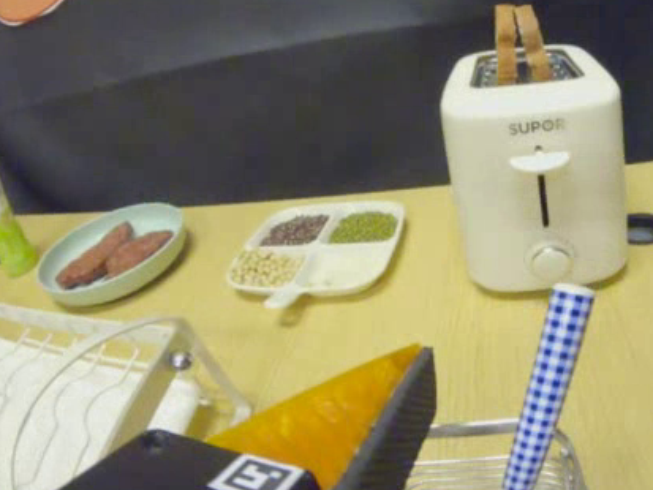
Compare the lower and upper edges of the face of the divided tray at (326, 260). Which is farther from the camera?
the upper edge
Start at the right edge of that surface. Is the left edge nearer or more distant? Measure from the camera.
more distant
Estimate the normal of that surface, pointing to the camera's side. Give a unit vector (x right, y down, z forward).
(-0.28, -0.80, -0.54)
